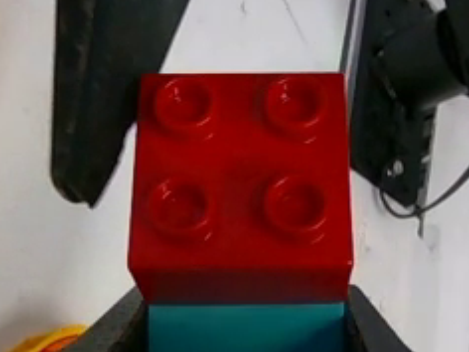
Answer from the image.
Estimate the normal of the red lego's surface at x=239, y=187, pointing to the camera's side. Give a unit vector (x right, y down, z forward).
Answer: x=-0.04, y=-0.41, z=-0.91
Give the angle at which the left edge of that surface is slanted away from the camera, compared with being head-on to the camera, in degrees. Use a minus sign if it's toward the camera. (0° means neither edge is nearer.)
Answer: 2
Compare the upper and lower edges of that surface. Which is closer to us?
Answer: Lower.
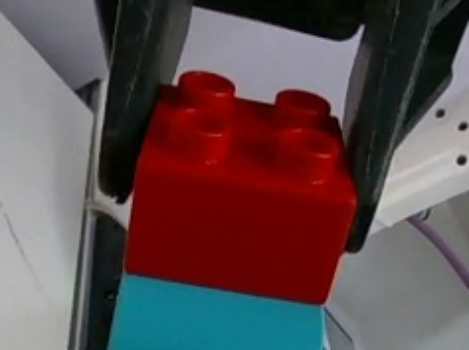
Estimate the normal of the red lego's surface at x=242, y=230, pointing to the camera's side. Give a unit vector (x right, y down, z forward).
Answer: x=-0.04, y=0.48, z=-0.87
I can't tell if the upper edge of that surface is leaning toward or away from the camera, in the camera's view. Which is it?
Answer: Toward.
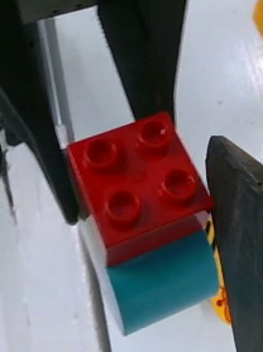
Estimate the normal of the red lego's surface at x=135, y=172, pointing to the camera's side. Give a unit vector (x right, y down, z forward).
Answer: x=0.04, y=-0.38, z=-0.92
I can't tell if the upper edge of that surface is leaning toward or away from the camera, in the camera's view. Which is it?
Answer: Away.
